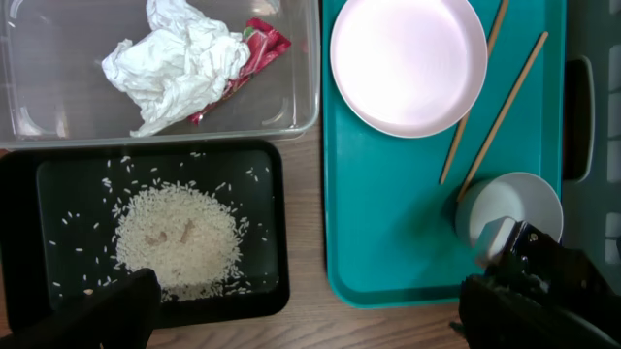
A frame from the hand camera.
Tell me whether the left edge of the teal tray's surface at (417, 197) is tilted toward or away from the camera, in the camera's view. toward
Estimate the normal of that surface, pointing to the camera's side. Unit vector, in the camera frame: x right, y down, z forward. x=0.12, y=0.06, z=-0.99
